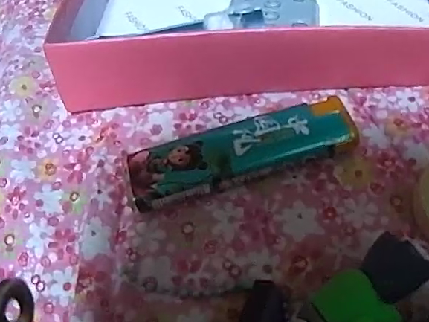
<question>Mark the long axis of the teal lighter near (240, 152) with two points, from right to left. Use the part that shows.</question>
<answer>(354, 121) and (128, 186)</answer>
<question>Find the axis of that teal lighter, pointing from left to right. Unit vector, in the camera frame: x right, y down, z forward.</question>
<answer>x=0.96, y=-0.28, z=0.03</answer>
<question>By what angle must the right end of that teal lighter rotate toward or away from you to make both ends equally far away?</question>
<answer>Turn it 6 degrees toward me</answer>
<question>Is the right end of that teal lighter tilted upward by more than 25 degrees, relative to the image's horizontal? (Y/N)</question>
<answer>N</answer>
